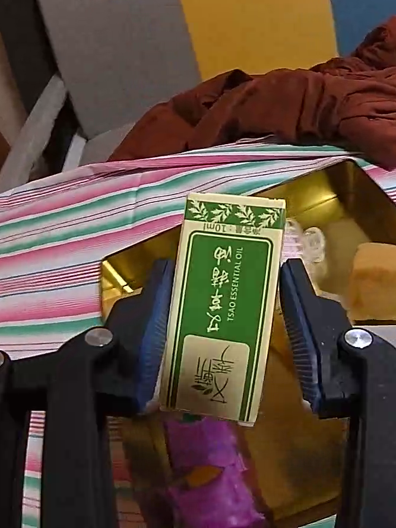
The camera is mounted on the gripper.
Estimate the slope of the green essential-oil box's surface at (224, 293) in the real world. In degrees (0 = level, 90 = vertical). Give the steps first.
Normal (right, down, forward): x=-0.22, y=-0.06, z=-0.97
Up: x=-0.29, y=-0.54, z=-0.79
Result: 30 degrees
